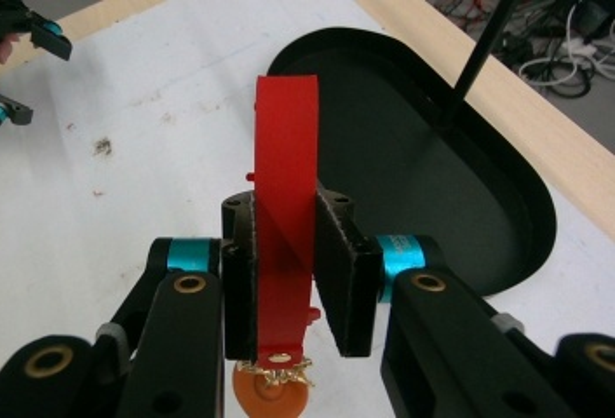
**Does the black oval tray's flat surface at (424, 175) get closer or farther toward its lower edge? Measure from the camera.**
closer

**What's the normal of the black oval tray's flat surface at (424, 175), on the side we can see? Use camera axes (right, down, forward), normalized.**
x=0.03, y=-0.41, z=-0.91

